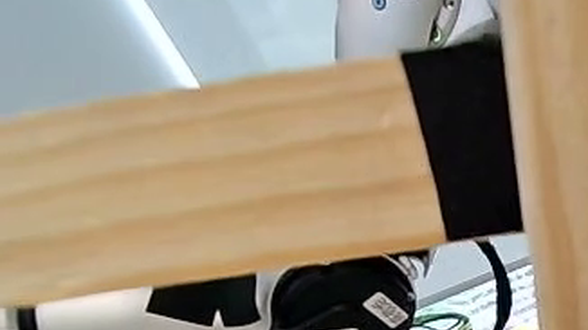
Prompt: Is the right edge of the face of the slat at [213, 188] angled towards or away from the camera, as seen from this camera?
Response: towards

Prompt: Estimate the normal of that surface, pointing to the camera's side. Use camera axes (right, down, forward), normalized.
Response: x=-0.39, y=-0.13, z=-0.91

